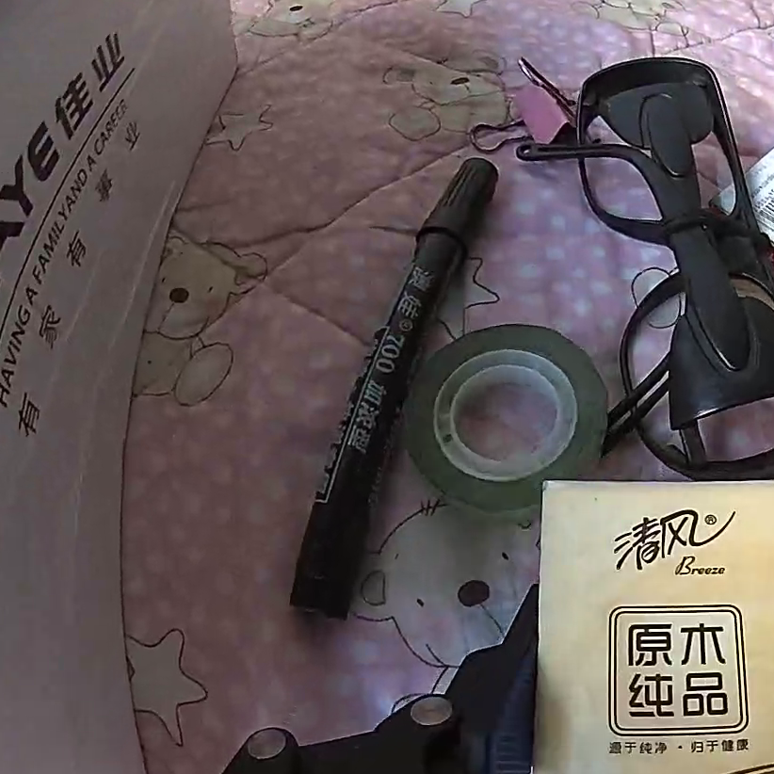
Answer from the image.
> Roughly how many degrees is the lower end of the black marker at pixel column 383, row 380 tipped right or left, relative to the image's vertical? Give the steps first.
Ends: lower column 316, row 613; upper column 485, row 159
Result: left by 20 deg
